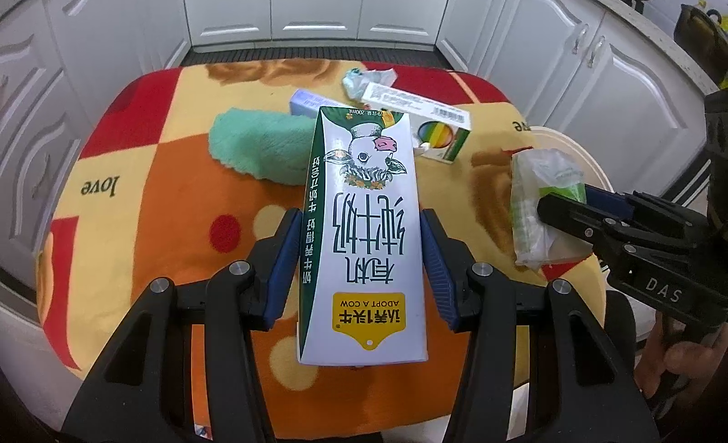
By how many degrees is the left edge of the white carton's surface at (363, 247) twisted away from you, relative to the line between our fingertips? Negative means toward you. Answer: -7
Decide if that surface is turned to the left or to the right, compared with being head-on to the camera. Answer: right
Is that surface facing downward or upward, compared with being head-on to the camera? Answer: up
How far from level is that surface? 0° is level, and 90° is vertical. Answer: 9°
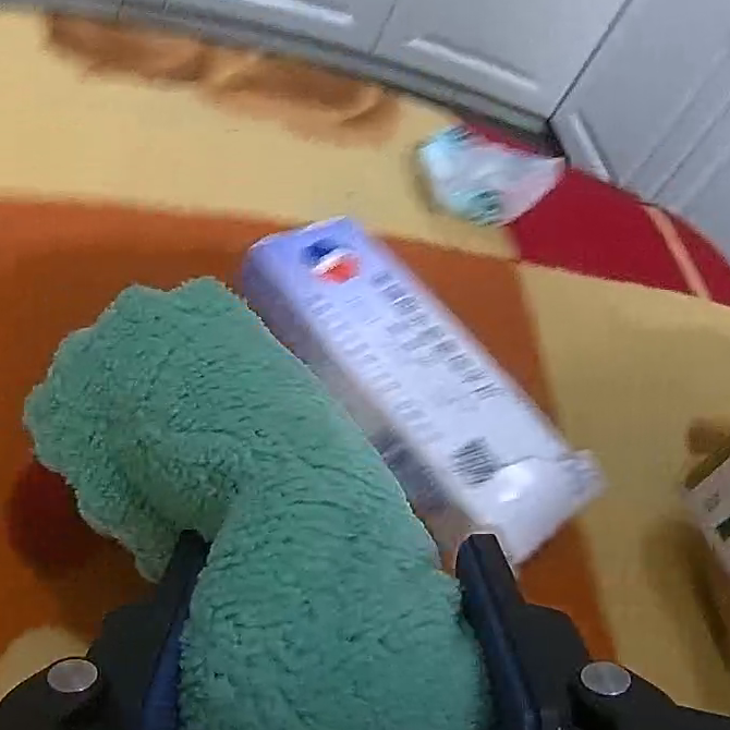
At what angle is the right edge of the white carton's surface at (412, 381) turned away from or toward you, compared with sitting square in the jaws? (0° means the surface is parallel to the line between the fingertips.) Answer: 19° away
